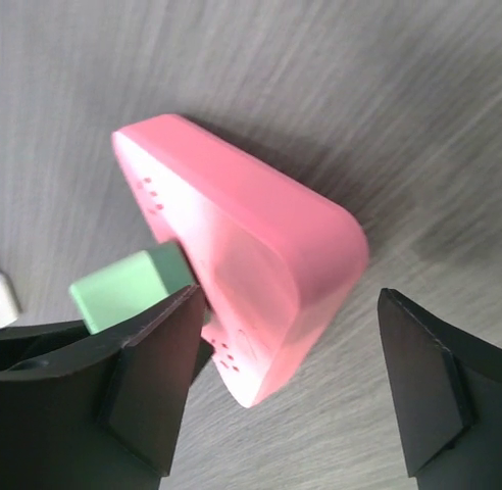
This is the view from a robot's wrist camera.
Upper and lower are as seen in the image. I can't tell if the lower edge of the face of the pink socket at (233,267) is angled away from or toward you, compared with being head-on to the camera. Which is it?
away

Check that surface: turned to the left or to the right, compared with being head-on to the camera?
left

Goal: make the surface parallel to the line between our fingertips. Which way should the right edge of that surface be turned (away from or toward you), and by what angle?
turn it 46 degrees away from me

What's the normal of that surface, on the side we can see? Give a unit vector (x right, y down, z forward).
x=-0.78, y=0.39, z=-0.48

